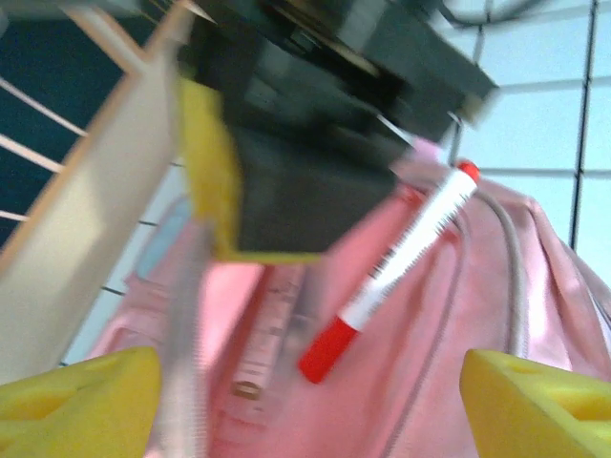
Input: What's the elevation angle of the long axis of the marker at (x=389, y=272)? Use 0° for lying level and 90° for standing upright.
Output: 13 degrees
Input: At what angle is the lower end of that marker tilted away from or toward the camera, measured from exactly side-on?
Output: 6 degrees away
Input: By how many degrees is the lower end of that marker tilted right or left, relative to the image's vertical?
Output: 39 degrees left
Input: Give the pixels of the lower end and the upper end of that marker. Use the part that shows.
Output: (x=305, y=376) and (x=475, y=165)
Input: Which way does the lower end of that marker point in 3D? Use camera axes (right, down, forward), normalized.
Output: x=-0.60, y=0.79, z=0.13
